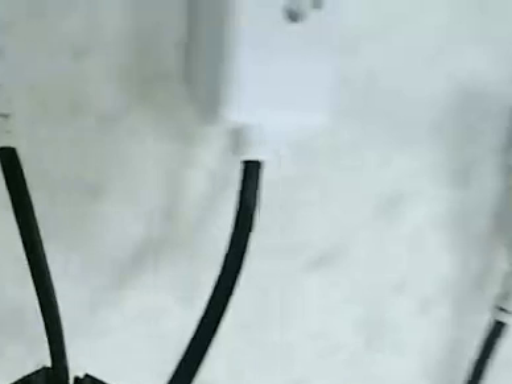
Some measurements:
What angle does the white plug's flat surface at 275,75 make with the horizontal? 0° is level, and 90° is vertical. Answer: 4 degrees.
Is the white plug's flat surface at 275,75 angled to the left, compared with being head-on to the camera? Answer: No.
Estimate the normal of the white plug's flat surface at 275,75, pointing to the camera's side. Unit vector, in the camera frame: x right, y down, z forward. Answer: [0.41, 0.03, -0.91]
